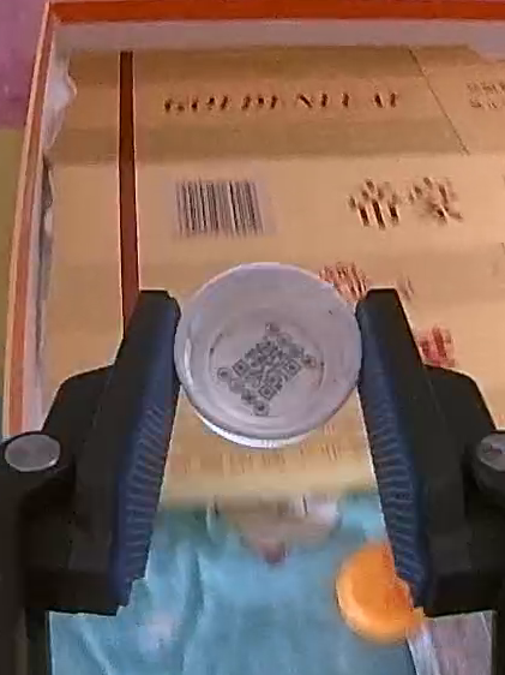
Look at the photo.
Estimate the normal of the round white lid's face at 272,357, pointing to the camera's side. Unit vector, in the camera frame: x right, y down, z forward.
[0.17, -0.09, -0.98]
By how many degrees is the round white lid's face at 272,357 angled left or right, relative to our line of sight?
Right by 12°.
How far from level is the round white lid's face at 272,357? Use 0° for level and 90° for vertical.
26°.
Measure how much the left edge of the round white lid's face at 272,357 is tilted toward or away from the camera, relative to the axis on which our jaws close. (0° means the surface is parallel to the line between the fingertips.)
Toward the camera by 11°.
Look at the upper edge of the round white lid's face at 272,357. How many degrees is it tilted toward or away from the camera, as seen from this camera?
Away from the camera by 4°.
